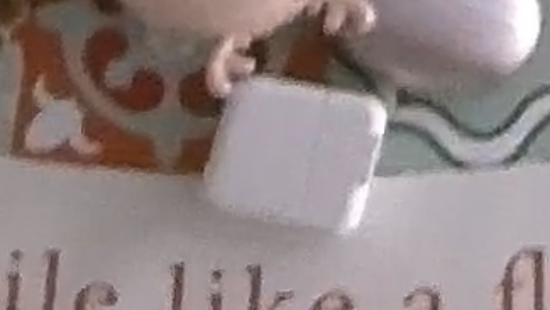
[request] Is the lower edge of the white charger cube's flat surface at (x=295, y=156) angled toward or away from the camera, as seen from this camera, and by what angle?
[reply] toward by 1°
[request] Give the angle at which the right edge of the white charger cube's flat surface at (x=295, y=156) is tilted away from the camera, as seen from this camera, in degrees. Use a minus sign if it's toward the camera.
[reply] -1
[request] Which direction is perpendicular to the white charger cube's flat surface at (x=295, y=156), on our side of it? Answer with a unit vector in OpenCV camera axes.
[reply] (-0.03, -0.02, -1.00)
